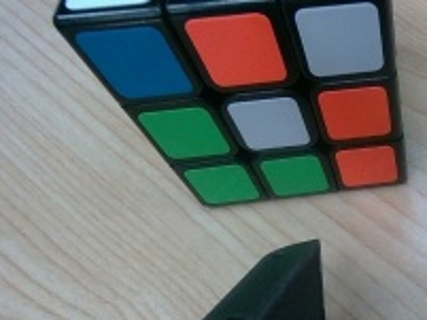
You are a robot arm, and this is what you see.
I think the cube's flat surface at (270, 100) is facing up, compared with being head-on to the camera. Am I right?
No.
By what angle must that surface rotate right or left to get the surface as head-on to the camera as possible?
Turn it 6 degrees right.
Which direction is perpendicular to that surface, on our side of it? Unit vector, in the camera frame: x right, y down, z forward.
x=-0.13, y=0.77, z=-0.63
